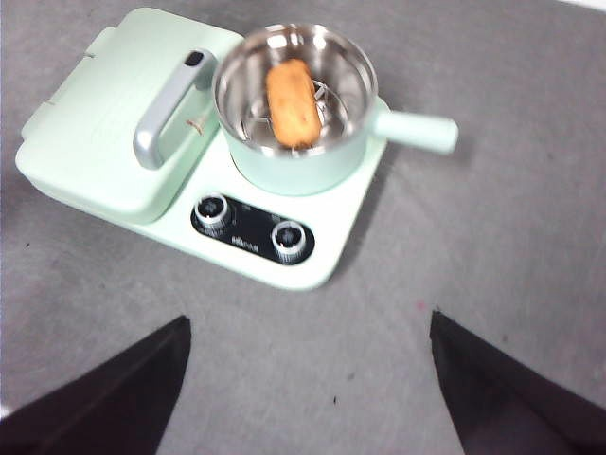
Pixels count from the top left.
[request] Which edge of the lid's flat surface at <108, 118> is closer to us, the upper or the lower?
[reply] lower
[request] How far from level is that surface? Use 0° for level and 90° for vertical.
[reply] 1 degree
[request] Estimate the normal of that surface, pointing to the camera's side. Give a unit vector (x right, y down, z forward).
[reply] [-0.03, -0.38, -0.92]
